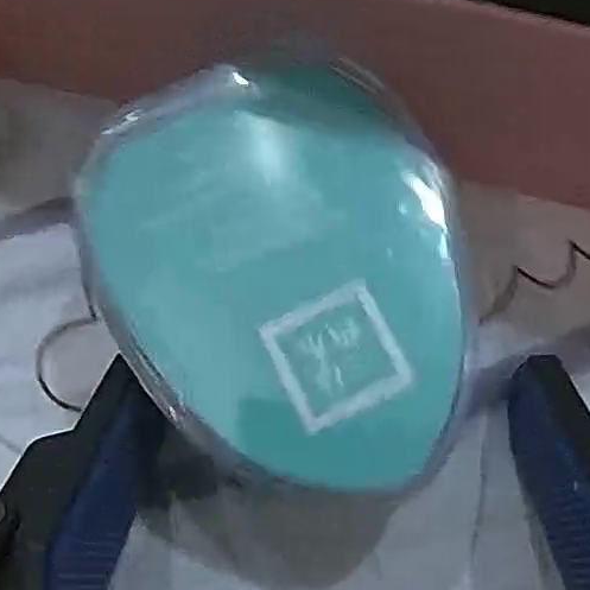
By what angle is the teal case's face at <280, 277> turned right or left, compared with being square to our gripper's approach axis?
2 degrees left.
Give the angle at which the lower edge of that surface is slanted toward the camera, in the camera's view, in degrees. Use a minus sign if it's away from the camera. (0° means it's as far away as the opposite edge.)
16
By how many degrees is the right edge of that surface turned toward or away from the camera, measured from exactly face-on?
5 degrees toward the camera.
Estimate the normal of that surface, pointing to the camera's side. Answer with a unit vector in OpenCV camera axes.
(-0.07, -0.25, -0.97)
